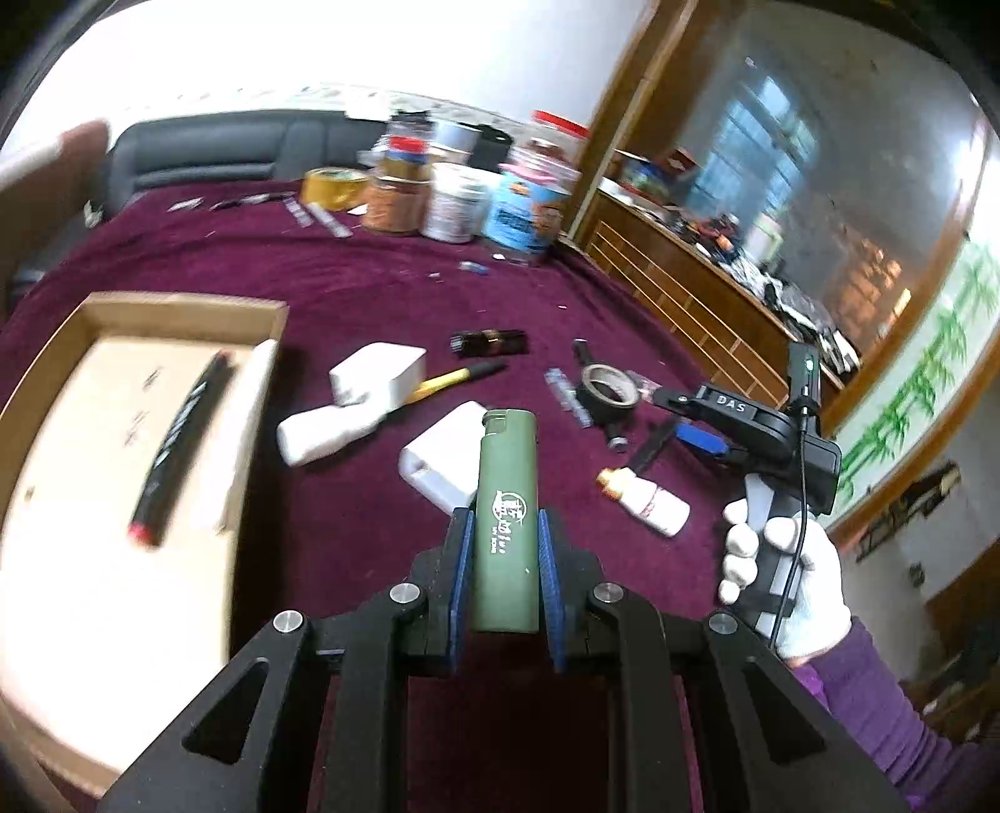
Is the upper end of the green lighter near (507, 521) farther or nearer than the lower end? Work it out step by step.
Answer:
Ends: upper (511, 409); lower (502, 633)
Axis, lower to upper (right, down, forward): [0.04, -0.77, 0.64]
Result: farther
